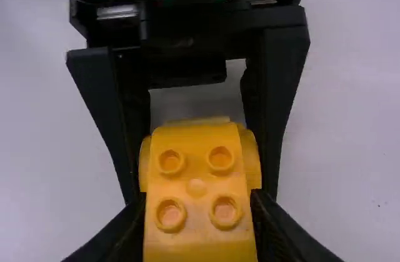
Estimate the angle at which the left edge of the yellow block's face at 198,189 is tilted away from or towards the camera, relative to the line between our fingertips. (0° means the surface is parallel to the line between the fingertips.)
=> Away from the camera by 1°.
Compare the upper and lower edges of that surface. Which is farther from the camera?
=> The upper edge.
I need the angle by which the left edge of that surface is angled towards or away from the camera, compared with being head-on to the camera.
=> Away from the camera by 3°.
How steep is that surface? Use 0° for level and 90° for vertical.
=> 7°.
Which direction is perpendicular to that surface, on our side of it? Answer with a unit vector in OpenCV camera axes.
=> x=-0.04, y=-0.40, z=-0.92
